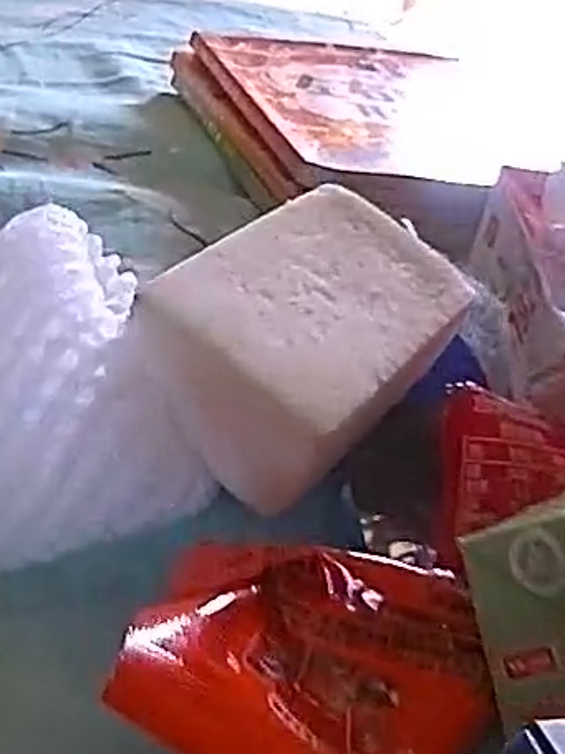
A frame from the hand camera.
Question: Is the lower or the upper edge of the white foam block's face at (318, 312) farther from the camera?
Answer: upper

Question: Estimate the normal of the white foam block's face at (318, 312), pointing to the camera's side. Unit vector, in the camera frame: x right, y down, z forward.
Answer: [0.33, -0.68, -0.66]

